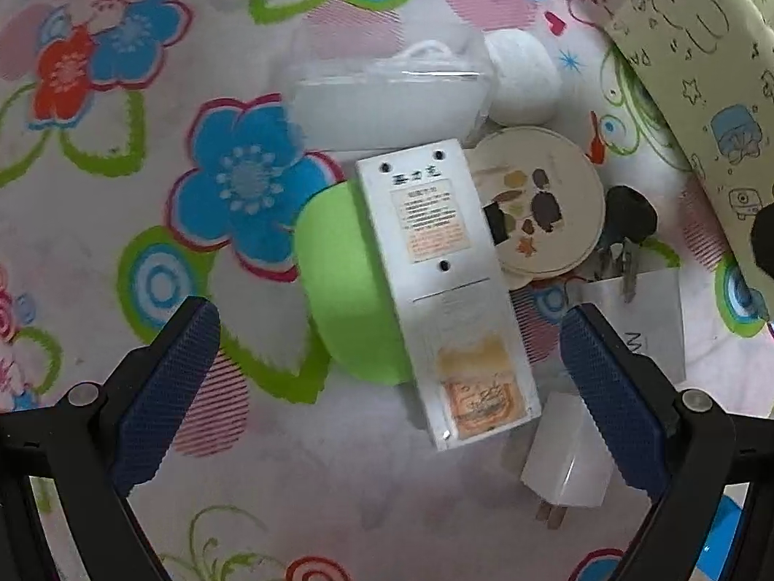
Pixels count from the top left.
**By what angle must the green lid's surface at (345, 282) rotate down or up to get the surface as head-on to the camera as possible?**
turn it 4 deg down

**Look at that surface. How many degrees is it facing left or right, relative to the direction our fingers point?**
1 deg right

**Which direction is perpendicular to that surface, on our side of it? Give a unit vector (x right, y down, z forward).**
(0.02, -0.06, -1.00)

